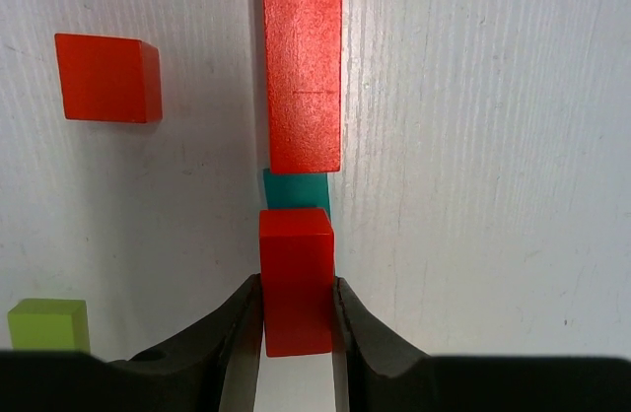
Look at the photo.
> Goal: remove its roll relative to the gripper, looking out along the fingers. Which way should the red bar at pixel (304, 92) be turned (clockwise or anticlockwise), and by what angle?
0 degrees.
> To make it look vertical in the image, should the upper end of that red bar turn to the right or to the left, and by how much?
0 degrees.
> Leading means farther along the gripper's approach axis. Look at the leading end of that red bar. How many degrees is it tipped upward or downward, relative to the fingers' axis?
Upward by 60 degrees.
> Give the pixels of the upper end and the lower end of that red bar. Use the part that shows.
(303, 0) and (304, 172)
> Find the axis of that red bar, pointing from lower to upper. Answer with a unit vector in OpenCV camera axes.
(0.01, -0.96, -0.27)
